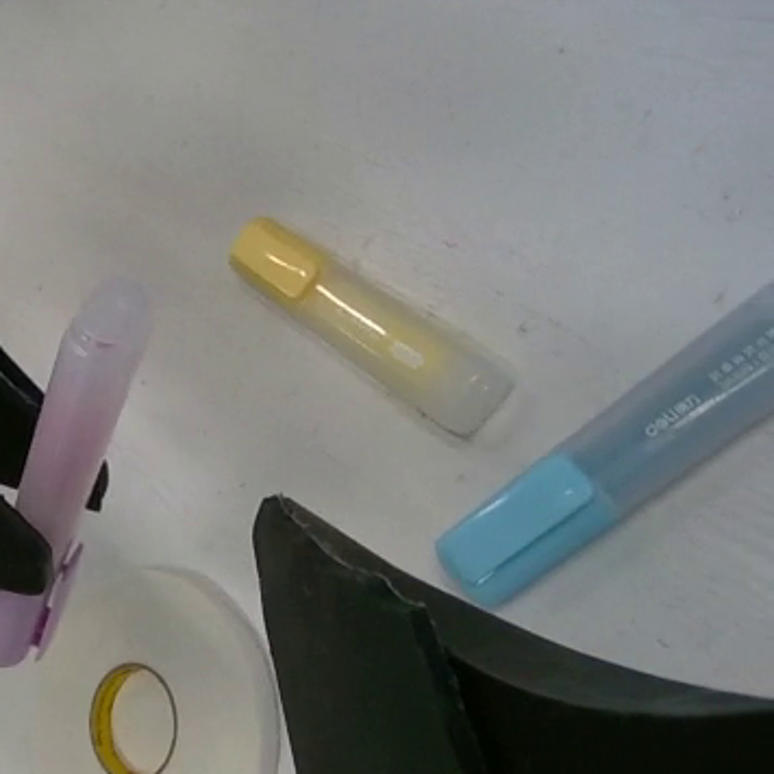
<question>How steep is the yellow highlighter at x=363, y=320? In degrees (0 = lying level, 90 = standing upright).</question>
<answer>4 deg</answer>
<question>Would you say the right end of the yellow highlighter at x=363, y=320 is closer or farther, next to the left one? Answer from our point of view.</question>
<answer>Closer</answer>
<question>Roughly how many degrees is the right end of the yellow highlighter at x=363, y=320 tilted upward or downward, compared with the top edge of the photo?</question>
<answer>35 deg downward</answer>
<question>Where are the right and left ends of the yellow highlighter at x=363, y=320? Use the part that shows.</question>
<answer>x=493, y=413 and x=240, y=233</answer>
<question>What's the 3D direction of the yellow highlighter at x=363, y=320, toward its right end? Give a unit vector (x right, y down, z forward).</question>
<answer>(0.69, 0.56, -0.46)</answer>
